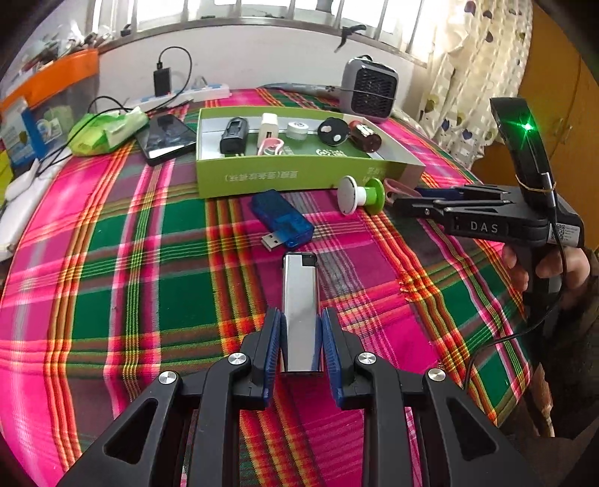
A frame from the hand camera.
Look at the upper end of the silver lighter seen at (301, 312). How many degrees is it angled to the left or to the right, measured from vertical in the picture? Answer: to the left by 1 degree
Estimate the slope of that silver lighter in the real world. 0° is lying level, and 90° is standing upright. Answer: 1 degree
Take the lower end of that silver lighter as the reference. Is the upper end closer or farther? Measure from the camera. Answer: farther
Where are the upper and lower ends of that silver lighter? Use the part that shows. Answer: (299, 252) and (302, 372)
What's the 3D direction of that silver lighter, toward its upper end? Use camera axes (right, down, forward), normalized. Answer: x=-0.02, y=-0.74, z=0.67
